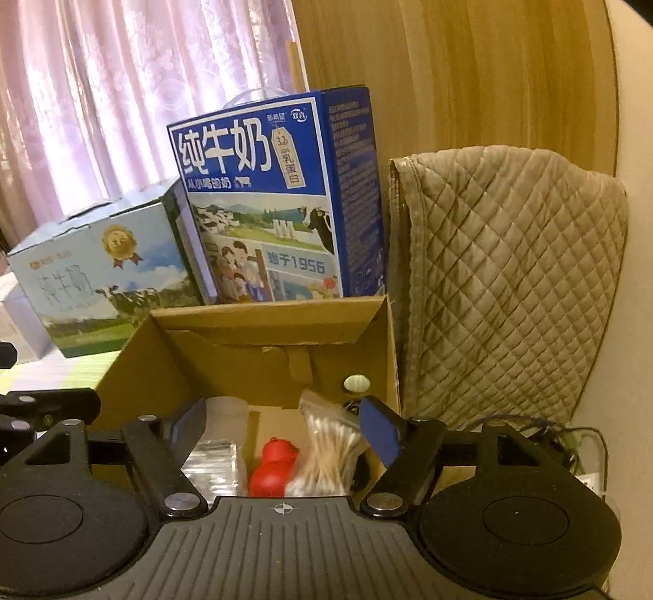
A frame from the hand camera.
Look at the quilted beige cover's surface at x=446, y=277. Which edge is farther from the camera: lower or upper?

The lower edge

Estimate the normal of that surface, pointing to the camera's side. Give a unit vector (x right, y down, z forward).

x=0.04, y=0.43, z=-0.90

